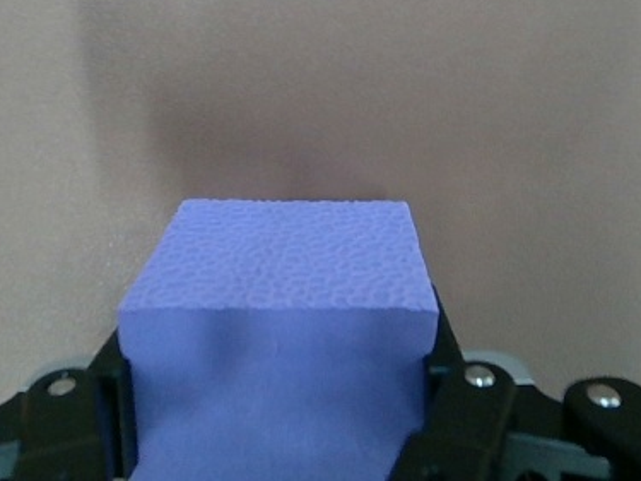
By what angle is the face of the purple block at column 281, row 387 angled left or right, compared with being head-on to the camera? 4° left
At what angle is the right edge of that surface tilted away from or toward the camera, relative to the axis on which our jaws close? 0°
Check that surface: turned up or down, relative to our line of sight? down
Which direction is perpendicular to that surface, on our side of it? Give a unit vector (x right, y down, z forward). x=-0.01, y=0.35, z=-0.94
